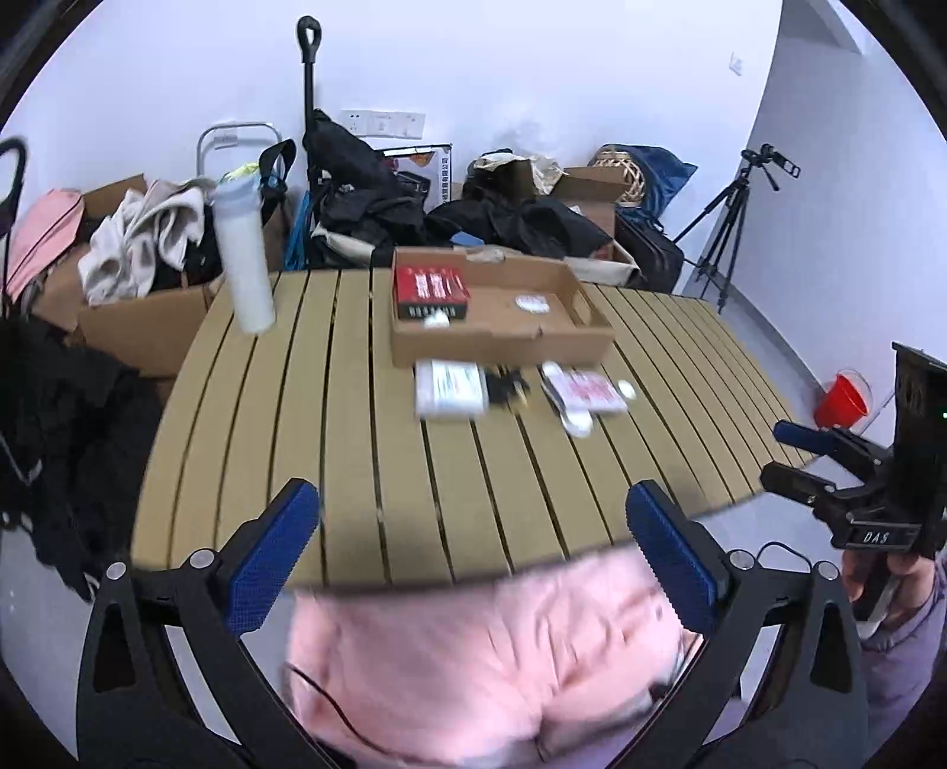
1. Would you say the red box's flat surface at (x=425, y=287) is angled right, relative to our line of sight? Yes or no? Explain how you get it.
Normal (right, down, forward): x=0.20, y=-0.67, z=-0.72
Result: Yes
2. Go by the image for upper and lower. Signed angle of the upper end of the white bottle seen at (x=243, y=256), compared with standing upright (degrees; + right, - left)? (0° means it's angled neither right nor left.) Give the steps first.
Ends: upper (x=234, y=178); lower (x=259, y=333)
Axis, lower to upper (right, down, forward): x=0.19, y=-0.67, z=-0.72
Up: x=0.18, y=-0.67, z=-0.72
Result: 1
